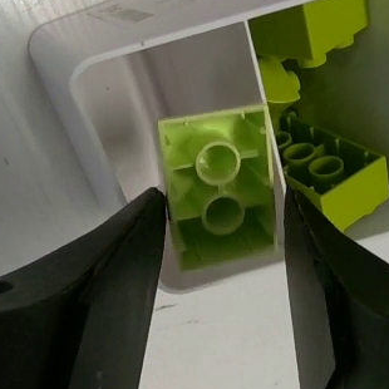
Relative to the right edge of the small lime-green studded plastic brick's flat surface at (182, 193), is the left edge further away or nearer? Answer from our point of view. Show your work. Normal (right, down, forward): x=0.16, y=0.35, z=-0.92
Result: Nearer.
